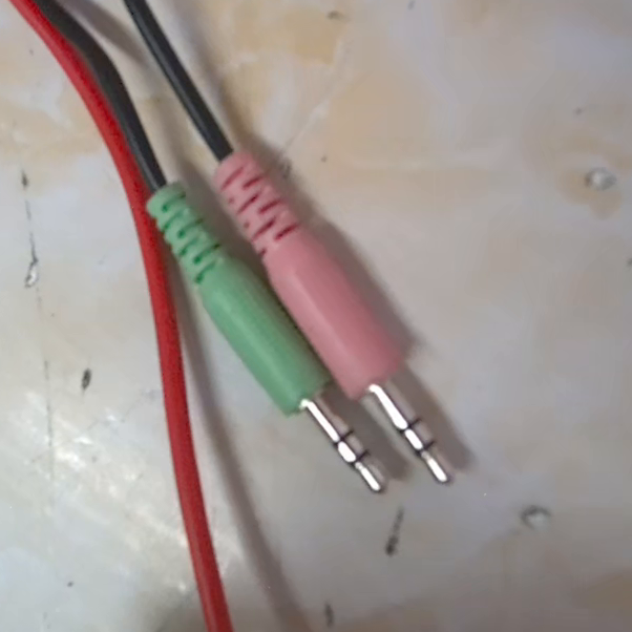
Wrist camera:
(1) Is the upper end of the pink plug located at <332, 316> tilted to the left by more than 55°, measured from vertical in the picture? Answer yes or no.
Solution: No
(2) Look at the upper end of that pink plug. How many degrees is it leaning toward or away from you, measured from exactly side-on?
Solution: 0°
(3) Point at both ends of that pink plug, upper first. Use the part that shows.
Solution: <223, 159> and <447, 482>
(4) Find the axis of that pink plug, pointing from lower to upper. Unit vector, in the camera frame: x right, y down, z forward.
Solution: [-0.59, -0.81, 0.02]
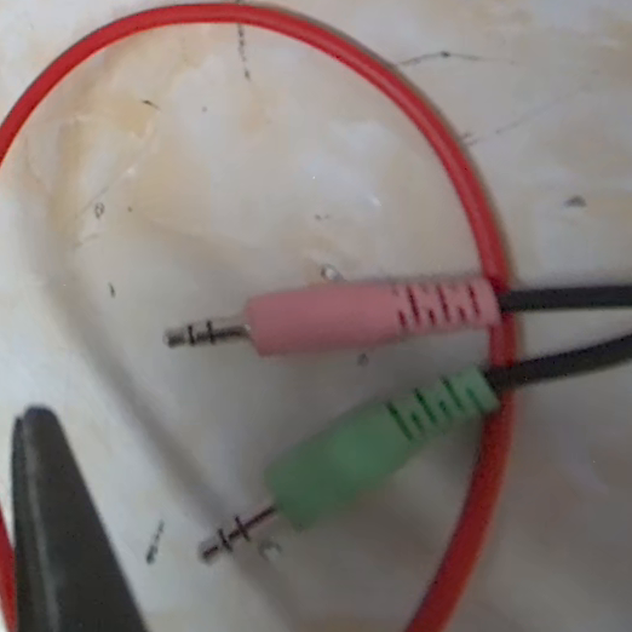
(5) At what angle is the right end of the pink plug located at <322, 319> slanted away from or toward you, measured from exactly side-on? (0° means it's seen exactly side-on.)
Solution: 4° toward me
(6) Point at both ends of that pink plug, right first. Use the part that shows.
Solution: <498, 300> and <166, 336>
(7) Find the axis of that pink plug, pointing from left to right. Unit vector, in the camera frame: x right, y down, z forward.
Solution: [0.98, -0.17, -0.07]
